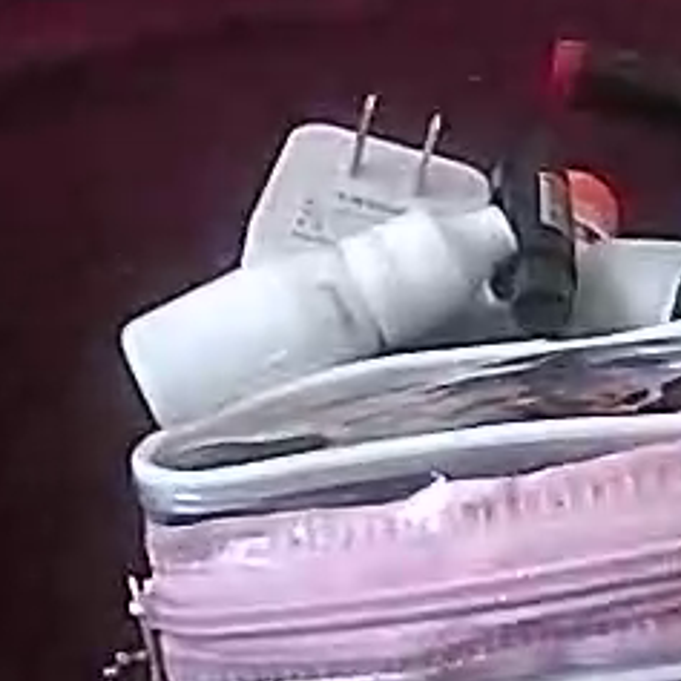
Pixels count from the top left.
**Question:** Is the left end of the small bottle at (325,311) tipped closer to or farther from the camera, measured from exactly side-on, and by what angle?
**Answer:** closer to the camera by 9°

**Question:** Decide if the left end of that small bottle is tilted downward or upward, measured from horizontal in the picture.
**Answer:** downward

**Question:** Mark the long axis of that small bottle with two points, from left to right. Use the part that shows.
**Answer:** (132,378) and (518,246)

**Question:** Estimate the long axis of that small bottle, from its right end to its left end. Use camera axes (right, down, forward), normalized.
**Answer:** x=-0.93, y=0.32, z=-0.15

